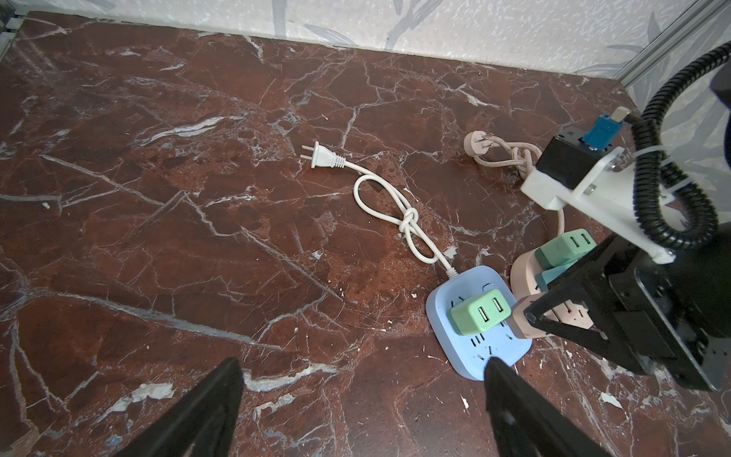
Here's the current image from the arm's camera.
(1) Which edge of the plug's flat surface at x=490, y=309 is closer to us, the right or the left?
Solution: the left edge
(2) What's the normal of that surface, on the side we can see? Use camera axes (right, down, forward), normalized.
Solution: (0.17, -0.40, -0.90)
